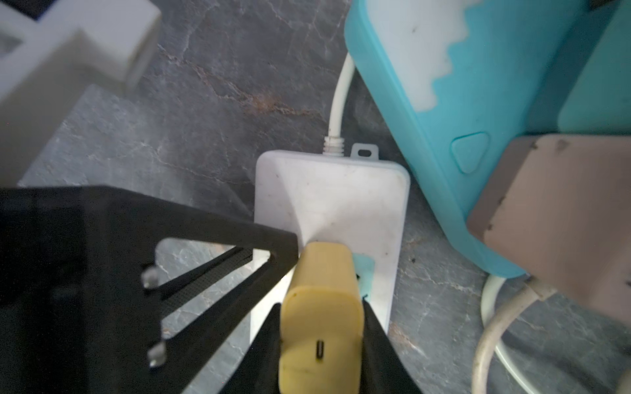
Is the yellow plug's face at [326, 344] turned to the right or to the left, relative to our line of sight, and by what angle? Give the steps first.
Normal (right, down, forward): [-0.06, 0.07, -1.00]
Result: Left by 1°.
